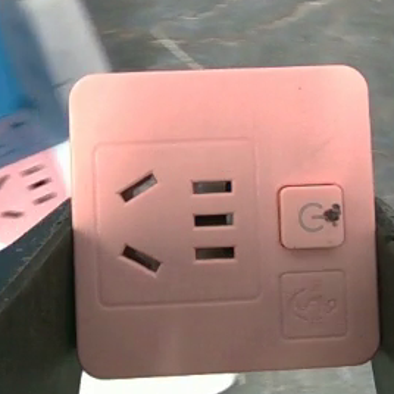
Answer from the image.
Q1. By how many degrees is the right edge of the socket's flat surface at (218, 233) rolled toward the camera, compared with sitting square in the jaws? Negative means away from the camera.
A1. -3

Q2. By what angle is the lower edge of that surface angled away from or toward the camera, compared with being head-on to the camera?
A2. 5° away from the camera.

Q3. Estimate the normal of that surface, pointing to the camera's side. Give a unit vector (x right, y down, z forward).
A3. [-0.01, 0.04, -1.00]

